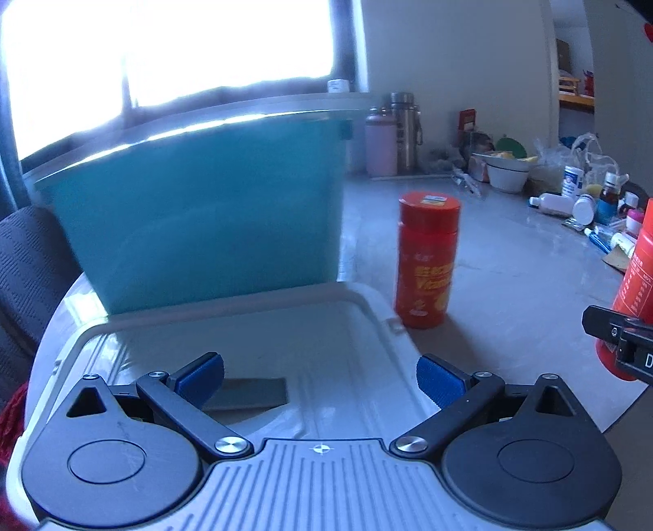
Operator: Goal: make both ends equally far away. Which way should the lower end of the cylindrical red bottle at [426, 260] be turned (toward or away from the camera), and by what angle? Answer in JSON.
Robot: {"turn": "toward", "degrees": 25}
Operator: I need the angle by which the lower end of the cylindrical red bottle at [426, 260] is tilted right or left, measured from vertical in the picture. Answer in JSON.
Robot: {"direction": "left", "degrees": 6}
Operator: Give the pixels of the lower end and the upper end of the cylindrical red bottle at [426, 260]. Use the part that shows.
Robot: [417, 328] and [431, 192]
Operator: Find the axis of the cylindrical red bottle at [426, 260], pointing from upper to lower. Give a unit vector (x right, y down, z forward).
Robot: (0.04, 0.91, 0.42)
